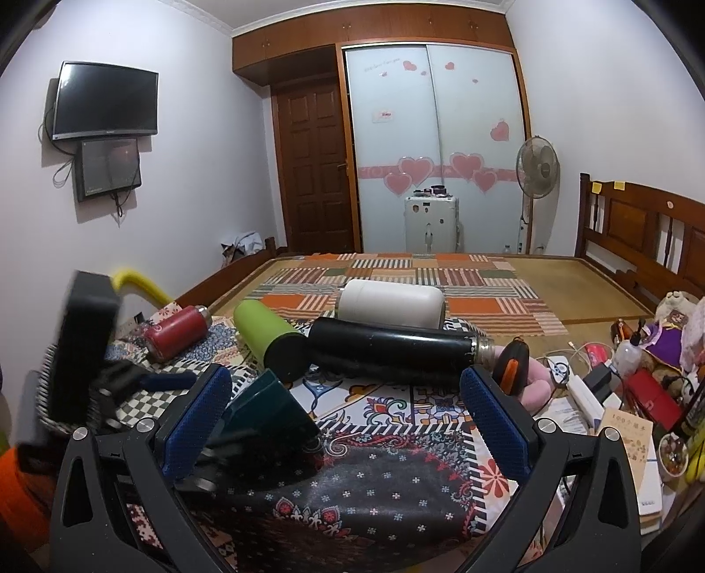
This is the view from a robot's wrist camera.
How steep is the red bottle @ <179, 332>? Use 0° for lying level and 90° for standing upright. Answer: 2 degrees
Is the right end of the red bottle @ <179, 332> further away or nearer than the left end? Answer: further away
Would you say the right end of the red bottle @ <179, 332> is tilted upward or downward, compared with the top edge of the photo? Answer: up
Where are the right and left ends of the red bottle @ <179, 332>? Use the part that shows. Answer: <209, 313> and <149, 351>
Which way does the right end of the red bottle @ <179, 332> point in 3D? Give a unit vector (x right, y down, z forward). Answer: x=0.38, y=-0.36, z=0.85
